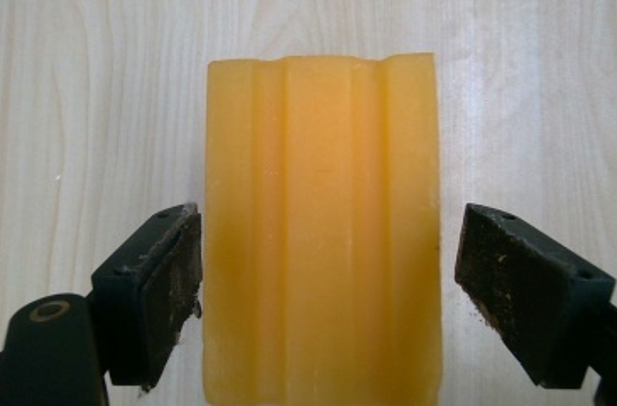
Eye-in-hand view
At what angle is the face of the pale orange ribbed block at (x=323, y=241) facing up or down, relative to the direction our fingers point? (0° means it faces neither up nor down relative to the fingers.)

22° up

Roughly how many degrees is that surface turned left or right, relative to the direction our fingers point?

4° left

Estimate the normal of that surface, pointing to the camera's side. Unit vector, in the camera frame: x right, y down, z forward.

(-0.03, -0.07, -1.00)

